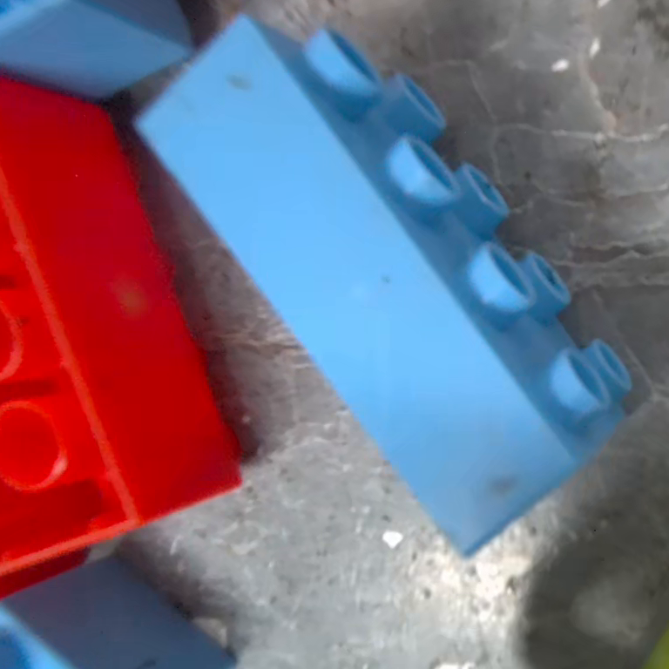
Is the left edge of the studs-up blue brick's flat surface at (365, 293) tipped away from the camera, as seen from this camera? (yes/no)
yes
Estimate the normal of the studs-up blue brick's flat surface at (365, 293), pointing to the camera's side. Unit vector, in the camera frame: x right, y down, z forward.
[-0.58, 0.07, -0.81]
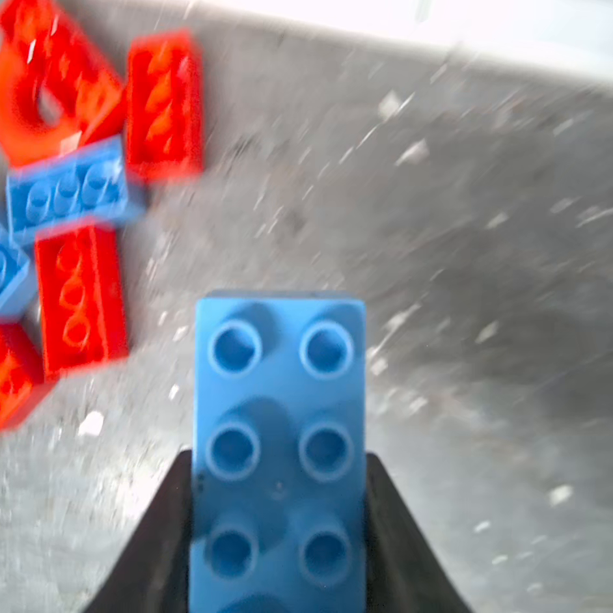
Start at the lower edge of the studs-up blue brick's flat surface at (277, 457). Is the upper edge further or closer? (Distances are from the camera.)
closer
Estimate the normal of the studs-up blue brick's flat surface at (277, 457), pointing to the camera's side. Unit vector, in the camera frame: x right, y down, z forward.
[0.05, 0.09, -0.99]
